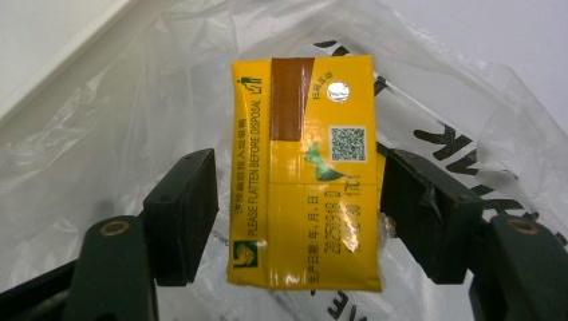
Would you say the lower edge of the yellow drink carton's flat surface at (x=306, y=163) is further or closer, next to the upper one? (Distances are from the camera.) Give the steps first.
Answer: Normal (right, down, forward): x=-0.02, y=-0.16, z=-0.99
Result: closer
